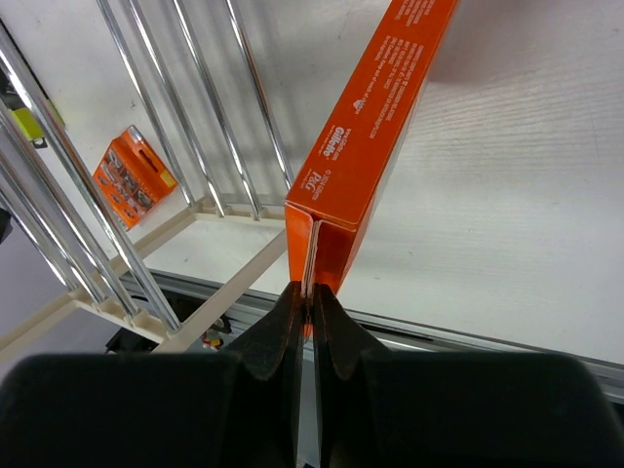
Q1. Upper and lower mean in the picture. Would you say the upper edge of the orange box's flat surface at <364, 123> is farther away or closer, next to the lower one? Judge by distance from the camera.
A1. farther away

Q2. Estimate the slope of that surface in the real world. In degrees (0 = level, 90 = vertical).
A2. 67°

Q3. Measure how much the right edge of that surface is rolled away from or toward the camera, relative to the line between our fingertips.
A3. 4° toward the camera

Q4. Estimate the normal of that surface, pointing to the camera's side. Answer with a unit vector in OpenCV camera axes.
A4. x=-0.06, y=-0.41, z=-0.91

